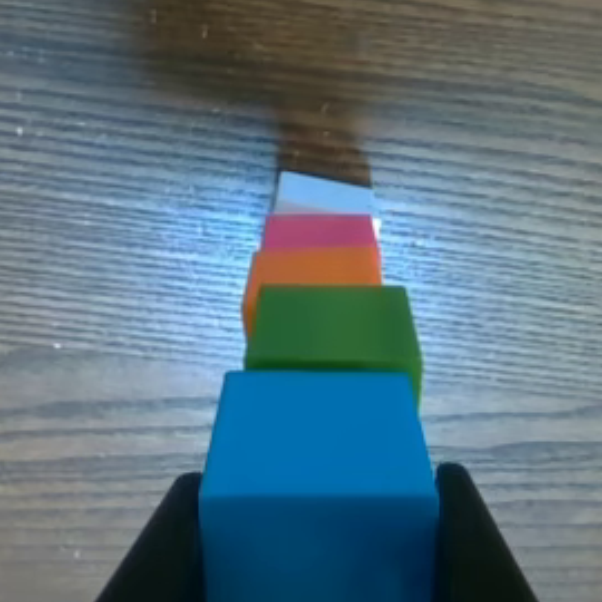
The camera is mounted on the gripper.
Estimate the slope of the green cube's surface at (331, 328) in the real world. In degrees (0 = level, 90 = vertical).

82°

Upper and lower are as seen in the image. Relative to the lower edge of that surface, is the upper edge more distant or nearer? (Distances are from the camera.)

More distant

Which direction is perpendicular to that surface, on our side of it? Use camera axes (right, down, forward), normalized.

[-0.02, -0.85, -0.53]

